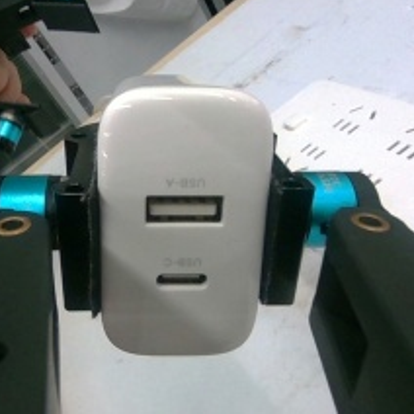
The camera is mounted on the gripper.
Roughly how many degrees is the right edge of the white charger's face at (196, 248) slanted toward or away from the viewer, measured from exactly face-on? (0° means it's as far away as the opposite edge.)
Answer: away from the viewer by 7°
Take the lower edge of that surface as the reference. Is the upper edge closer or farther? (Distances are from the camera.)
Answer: closer
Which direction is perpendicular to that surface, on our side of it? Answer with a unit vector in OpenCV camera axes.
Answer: [0.13, 0.30, -0.95]
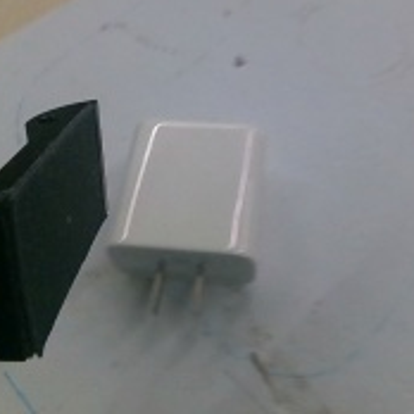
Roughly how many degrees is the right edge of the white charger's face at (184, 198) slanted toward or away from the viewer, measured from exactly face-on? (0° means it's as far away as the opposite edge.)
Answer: toward the viewer by 7°
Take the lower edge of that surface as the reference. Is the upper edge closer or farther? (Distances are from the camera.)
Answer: farther
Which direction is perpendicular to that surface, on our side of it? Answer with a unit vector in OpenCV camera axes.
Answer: [-0.07, -0.46, -0.88]
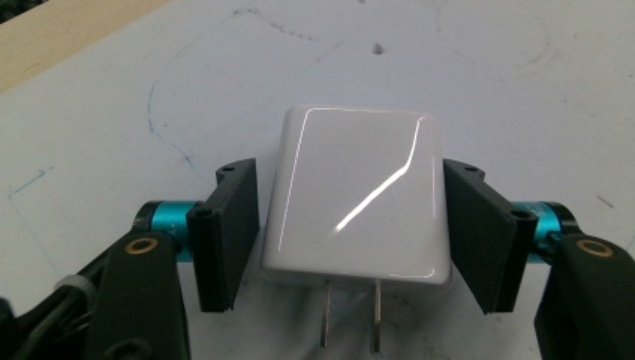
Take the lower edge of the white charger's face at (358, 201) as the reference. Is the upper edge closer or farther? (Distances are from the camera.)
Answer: farther
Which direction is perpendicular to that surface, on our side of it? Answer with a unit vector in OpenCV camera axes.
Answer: [0.01, -0.40, -0.92]
